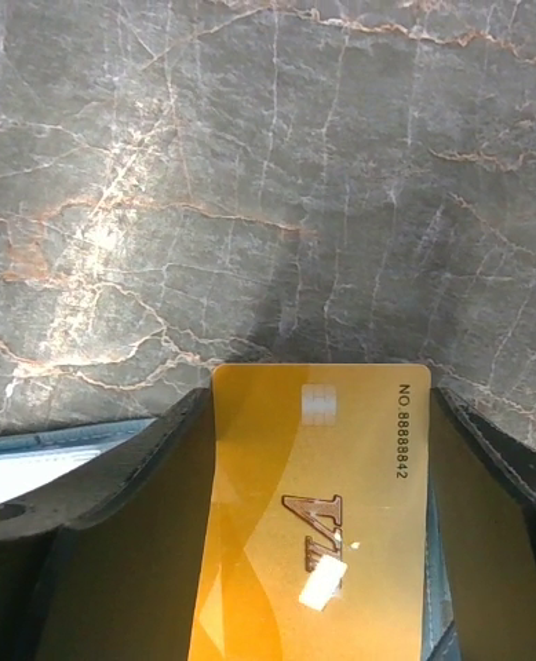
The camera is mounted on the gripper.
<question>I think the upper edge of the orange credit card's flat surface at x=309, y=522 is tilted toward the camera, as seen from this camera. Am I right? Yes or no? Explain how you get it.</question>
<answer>Normal (right, down, forward): x=-0.12, y=0.13, z=-0.98
Result: Yes</answer>
